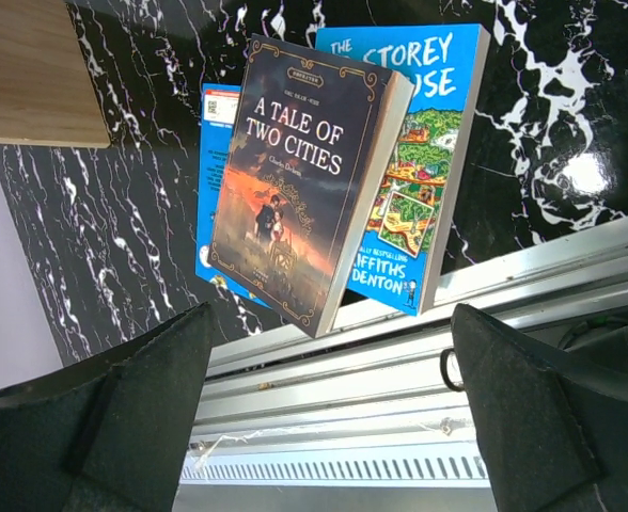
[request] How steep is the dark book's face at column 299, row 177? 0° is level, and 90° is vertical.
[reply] 5°.
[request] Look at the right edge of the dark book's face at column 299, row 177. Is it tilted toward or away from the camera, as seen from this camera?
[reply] Toward the camera.
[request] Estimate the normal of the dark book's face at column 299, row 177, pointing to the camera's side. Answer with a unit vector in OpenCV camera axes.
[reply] x=-0.66, y=0.15, z=-0.74
